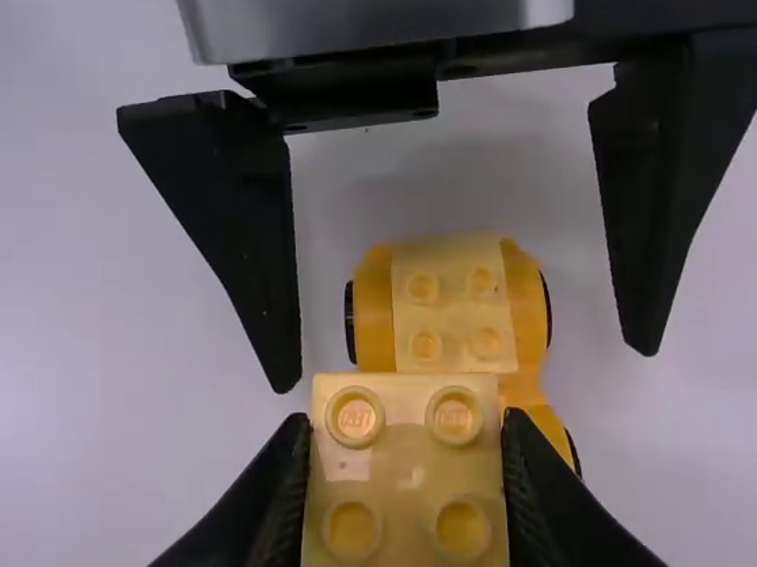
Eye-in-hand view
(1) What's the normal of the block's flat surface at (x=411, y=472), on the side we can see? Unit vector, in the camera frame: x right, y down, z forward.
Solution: [-0.07, -0.36, -0.93]
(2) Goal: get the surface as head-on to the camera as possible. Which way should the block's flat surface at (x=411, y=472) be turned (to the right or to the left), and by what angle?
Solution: turn it 1° to the right
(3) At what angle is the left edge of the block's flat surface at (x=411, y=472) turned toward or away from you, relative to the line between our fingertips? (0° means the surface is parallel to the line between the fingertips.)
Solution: 0°
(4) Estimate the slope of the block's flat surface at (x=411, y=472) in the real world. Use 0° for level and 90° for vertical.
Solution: 0°
